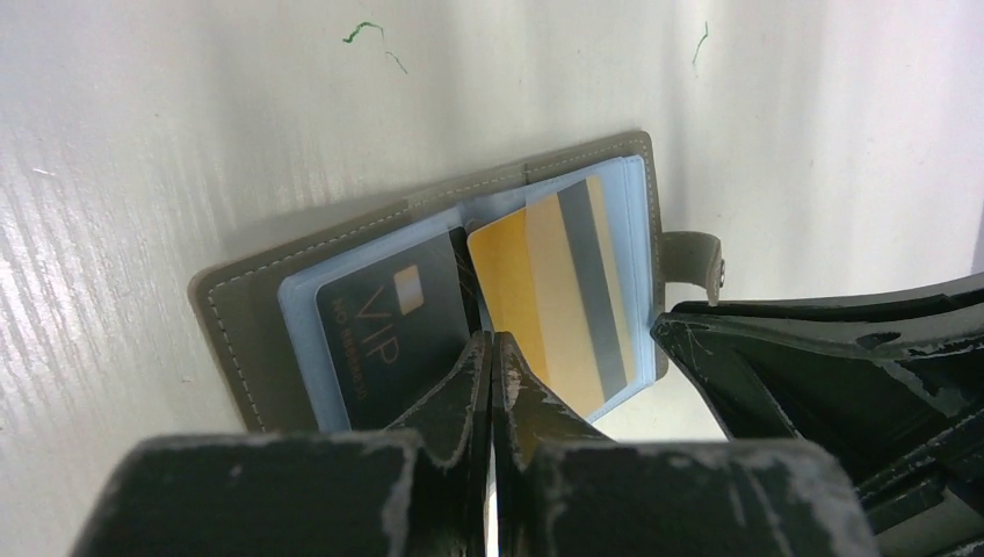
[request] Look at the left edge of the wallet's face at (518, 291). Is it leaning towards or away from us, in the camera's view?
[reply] towards
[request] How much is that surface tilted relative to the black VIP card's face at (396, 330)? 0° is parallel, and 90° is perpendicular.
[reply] 3°
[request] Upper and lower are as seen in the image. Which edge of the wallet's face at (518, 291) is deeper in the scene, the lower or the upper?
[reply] lower
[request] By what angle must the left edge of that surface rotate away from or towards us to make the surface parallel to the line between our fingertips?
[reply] turn it 35° away from us
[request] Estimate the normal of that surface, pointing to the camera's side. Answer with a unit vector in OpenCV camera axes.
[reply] (0.56, 0.17, -0.81)
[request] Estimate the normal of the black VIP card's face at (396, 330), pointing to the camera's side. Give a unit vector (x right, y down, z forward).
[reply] (0.59, 0.14, -0.79)
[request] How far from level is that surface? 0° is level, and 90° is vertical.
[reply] 6°
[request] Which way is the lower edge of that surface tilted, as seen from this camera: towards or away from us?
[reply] away
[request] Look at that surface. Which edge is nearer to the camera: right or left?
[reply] left
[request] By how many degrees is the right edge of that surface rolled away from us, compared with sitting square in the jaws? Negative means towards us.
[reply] 37
